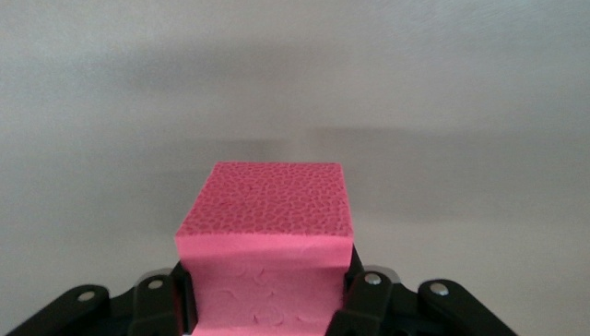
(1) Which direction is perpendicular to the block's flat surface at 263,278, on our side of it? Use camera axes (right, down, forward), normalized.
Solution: x=-0.02, y=0.39, z=-0.92
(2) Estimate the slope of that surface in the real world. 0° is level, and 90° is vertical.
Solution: 4 degrees.
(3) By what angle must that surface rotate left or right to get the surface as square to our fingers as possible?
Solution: Turn it 2 degrees right.
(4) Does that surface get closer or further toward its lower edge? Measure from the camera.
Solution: Further.
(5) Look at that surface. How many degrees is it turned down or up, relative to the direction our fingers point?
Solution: 8 degrees down.
